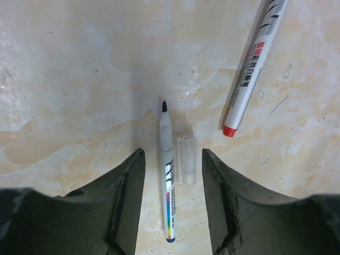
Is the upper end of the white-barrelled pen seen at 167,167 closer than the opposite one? yes
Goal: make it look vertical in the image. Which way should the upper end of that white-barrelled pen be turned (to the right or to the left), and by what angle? turn it 3 degrees right
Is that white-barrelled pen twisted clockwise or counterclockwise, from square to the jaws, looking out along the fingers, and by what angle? 1 degree CCW
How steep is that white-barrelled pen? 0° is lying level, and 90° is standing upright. 2 degrees
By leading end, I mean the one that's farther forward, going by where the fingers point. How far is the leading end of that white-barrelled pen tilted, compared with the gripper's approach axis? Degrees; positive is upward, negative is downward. 64
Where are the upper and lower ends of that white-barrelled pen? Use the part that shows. 164,101 and 170,242
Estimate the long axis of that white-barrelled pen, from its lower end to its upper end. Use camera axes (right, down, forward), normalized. x=-0.03, y=-0.91, z=-0.40
